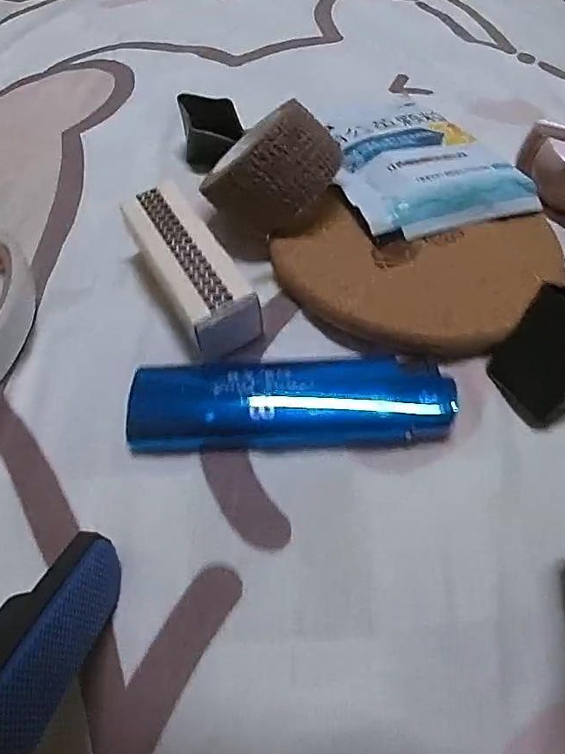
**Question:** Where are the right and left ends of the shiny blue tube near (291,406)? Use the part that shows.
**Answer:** (458,401) and (125,410)

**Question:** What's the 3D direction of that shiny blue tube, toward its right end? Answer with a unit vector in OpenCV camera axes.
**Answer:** (1.00, -0.03, -0.03)

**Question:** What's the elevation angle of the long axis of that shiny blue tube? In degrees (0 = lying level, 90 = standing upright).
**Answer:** 1 deg

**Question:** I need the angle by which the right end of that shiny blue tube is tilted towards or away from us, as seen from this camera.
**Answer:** 1 deg towards

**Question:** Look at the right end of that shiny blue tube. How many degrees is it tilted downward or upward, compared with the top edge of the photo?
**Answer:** 2 deg up

